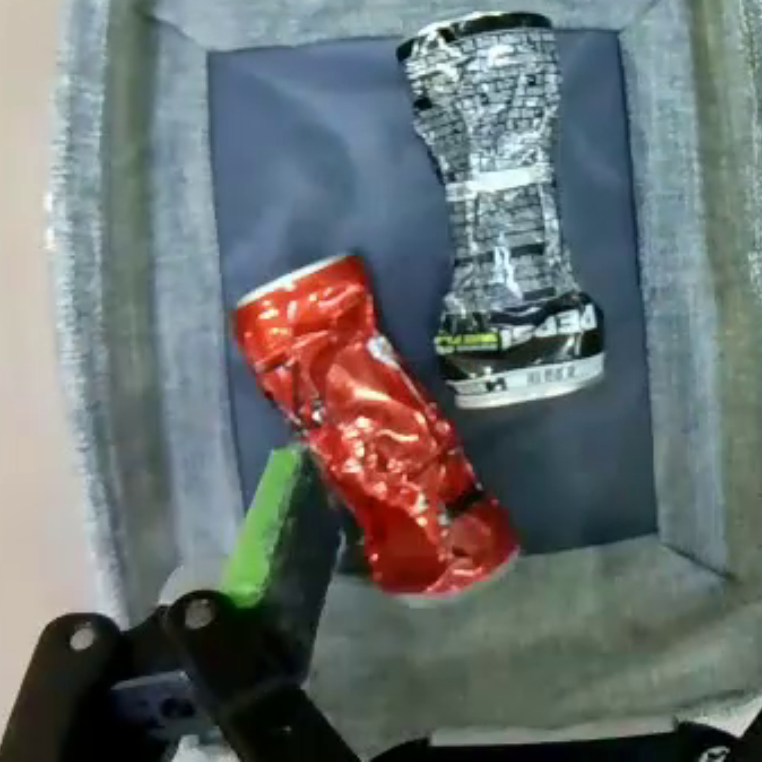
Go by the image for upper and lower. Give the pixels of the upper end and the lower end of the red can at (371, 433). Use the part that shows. (282, 275) and (467, 588)
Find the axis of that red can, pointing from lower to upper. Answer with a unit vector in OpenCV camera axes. (-0.49, -0.86, -0.13)
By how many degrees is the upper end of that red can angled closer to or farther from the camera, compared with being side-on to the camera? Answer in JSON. {"direction": "closer", "degrees": 11}
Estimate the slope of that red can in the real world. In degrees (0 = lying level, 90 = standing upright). 4 deg
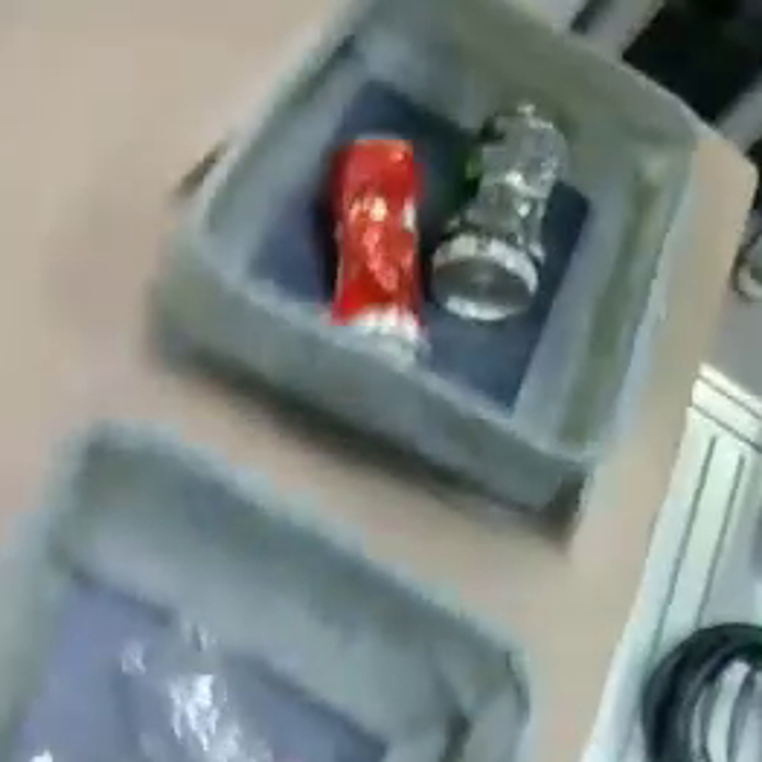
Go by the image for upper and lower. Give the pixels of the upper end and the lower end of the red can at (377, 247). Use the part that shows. (375, 137) and (381, 358)
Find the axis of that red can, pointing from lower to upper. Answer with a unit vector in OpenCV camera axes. (-0.04, -0.90, 0.43)
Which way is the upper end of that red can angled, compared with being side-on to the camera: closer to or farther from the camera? farther
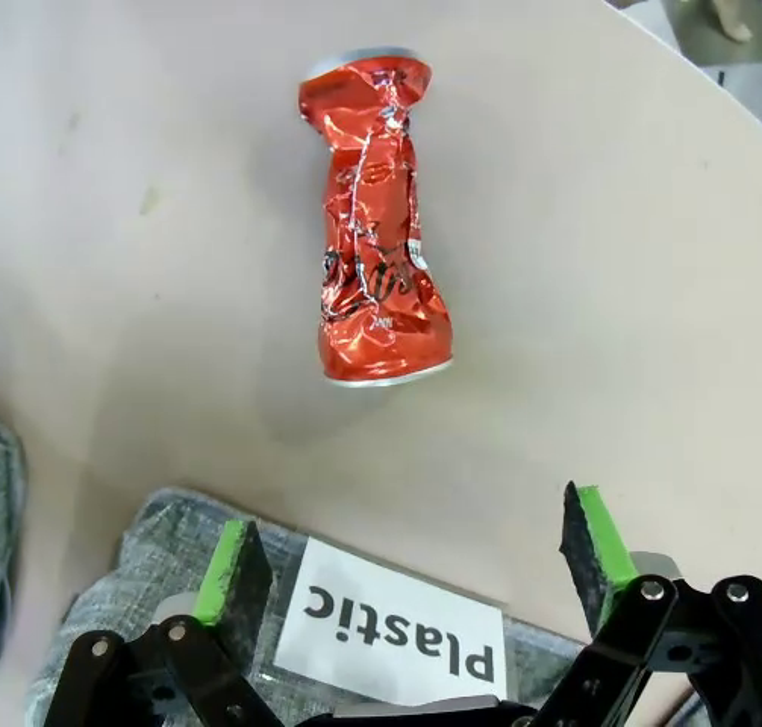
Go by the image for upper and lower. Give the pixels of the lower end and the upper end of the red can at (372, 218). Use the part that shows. (390, 385) and (353, 50)
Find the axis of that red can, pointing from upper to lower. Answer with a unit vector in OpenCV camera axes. (0.11, 0.99, 0.13)
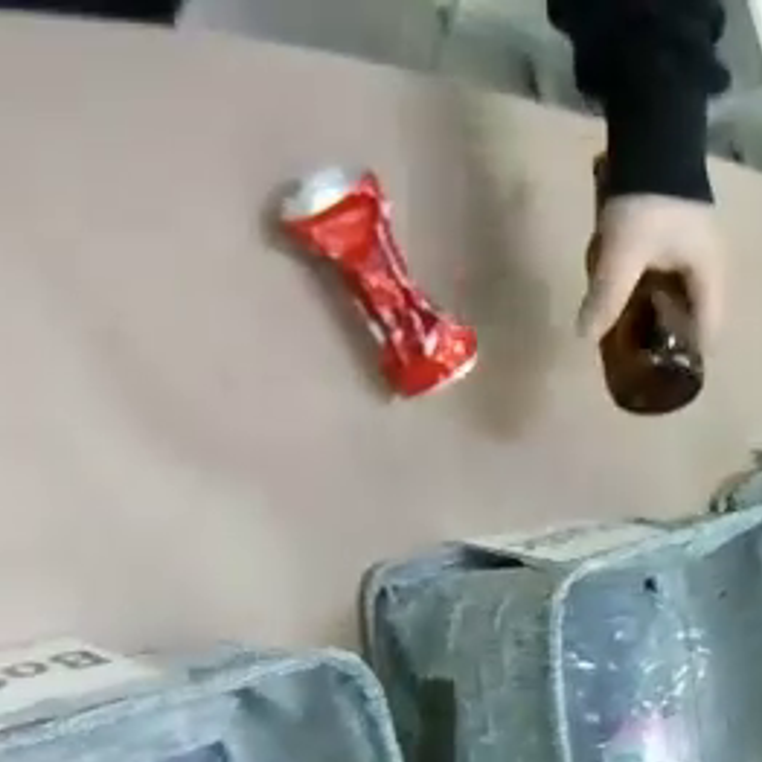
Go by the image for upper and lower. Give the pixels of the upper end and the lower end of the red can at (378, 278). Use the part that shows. (313, 170) and (443, 387)
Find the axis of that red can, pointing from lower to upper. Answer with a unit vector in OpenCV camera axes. (-0.52, -0.84, -0.18)
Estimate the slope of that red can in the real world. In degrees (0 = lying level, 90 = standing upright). 0 deg
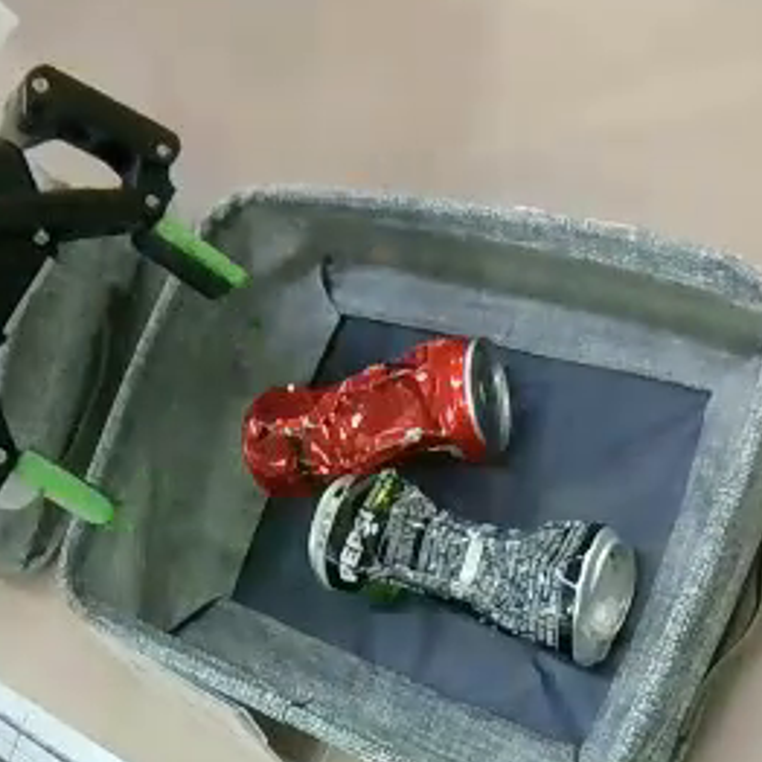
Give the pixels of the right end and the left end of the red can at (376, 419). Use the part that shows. (508, 381) and (245, 459)
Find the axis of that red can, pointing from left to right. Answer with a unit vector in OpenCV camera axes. (0.85, -0.27, -0.45)
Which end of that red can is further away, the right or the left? left
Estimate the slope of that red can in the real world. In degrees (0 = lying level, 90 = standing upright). 5 deg
